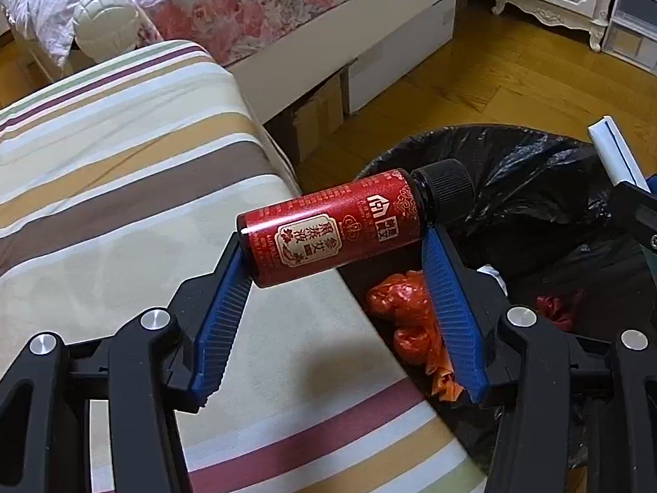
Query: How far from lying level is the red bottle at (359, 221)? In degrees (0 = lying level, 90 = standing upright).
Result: 5°.
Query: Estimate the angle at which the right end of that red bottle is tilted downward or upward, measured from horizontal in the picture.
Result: 18° up.
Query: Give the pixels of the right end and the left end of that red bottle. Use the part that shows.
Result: (471, 182) and (244, 254)
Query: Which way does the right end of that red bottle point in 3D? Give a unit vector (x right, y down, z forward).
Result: (0.95, -0.30, 0.05)
